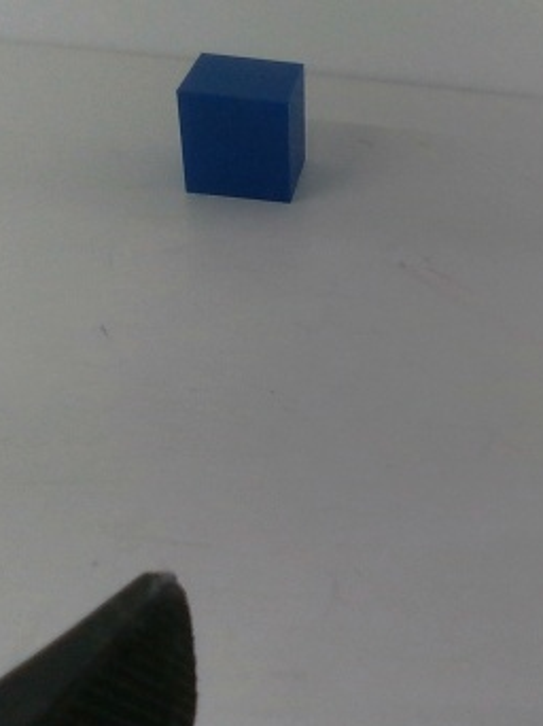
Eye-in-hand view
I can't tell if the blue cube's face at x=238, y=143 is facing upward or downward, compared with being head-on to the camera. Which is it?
downward
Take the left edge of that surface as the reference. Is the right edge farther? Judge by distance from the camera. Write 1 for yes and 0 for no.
0
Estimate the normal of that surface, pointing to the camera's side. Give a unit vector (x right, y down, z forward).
[-0.12, 0.68, -0.73]
